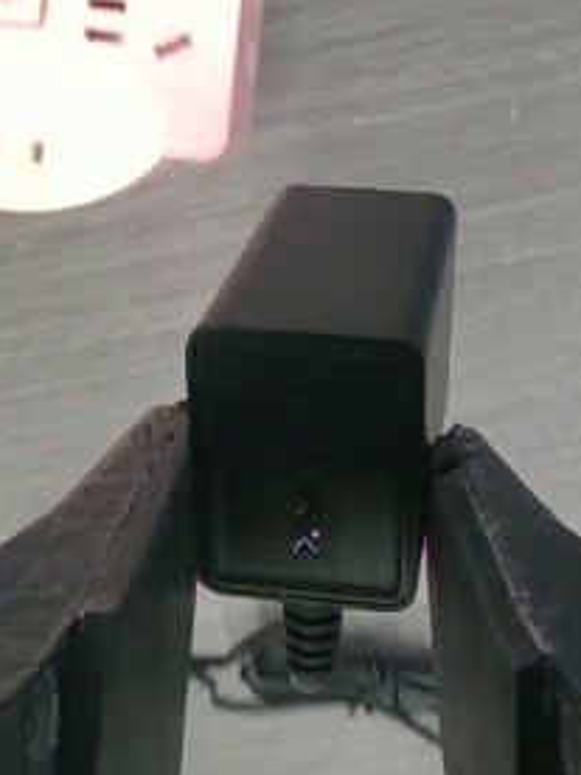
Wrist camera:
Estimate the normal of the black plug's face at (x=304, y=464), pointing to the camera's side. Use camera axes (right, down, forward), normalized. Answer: (-0.20, 0.44, -0.88)
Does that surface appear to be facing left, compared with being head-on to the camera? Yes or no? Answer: yes
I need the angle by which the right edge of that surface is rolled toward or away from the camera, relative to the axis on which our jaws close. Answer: 10° toward
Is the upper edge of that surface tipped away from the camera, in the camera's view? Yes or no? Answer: no
